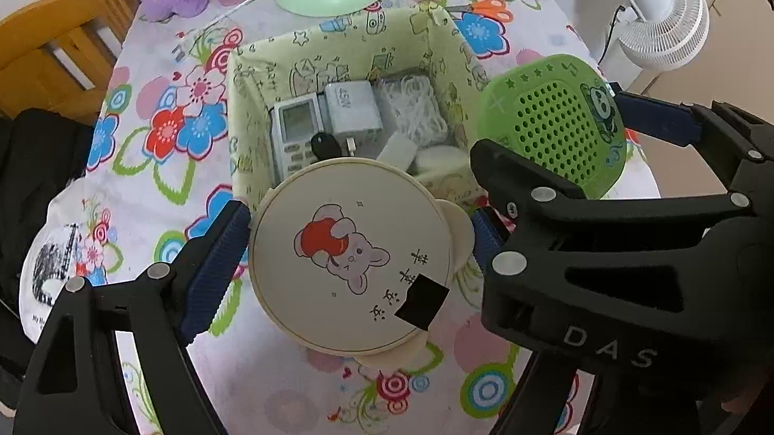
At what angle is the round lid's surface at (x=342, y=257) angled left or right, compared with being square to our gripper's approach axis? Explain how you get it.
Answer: Normal (right, down, forward): x=0.10, y=-0.11, z=-0.99
Fingers: x=-0.09, y=-0.54, z=0.84
Result: 0 degrees
